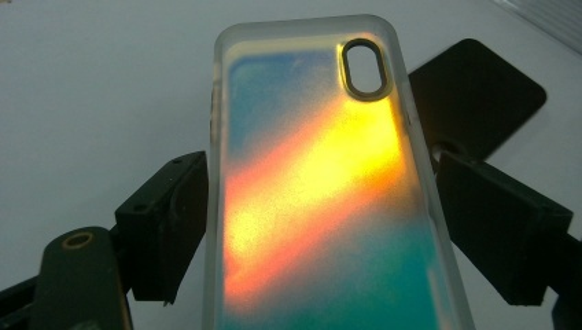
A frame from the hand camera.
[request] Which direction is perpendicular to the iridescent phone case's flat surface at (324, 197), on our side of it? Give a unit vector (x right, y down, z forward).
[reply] (-0.07, -0.36, -0.93)
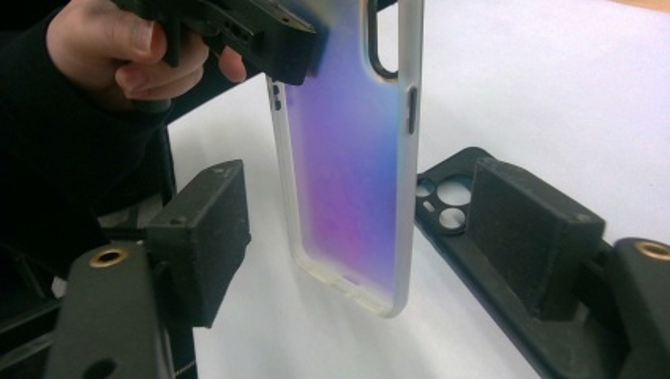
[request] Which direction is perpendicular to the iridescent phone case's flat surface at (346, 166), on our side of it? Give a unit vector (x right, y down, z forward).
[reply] (-0.63, 0.44, -0.64)
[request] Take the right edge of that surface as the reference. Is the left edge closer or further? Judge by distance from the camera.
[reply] further
